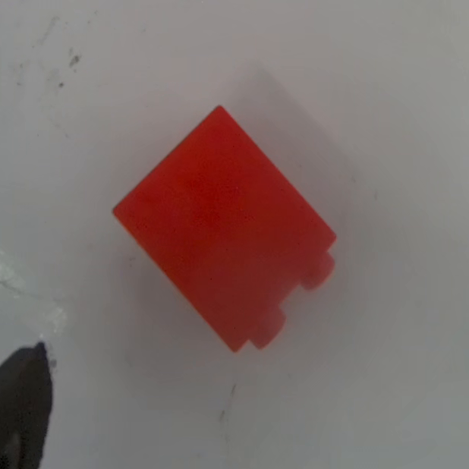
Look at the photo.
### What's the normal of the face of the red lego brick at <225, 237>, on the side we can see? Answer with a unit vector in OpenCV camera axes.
(0.06, 0.07, -1.00)

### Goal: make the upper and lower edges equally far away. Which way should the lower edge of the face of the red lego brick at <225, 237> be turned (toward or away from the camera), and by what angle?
Turn it toward the camera by 4°

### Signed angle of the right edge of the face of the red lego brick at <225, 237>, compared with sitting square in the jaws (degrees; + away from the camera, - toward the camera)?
8

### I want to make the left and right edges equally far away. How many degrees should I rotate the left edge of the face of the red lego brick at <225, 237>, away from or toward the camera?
Turn it away from the camera by 2°

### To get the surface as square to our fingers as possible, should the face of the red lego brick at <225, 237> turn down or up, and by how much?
Turn it down by 38°

